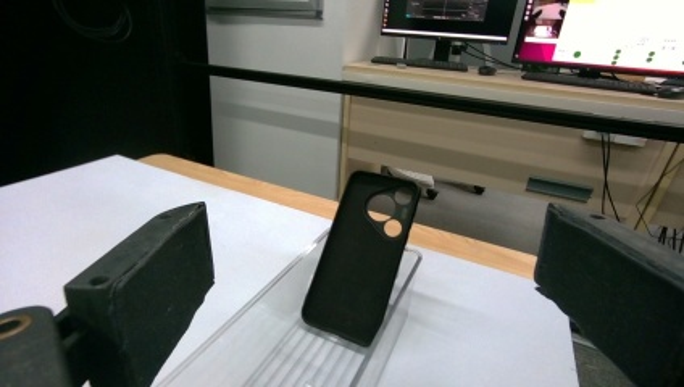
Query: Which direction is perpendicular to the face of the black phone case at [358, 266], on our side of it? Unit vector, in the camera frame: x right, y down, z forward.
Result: (-0.24, -0.38, -0.89)
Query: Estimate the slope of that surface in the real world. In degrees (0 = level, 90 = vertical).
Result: 47 deg
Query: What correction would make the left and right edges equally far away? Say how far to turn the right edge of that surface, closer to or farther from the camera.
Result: turn it farther from the camera by 12 deg
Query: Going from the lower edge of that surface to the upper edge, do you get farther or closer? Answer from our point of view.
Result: farther
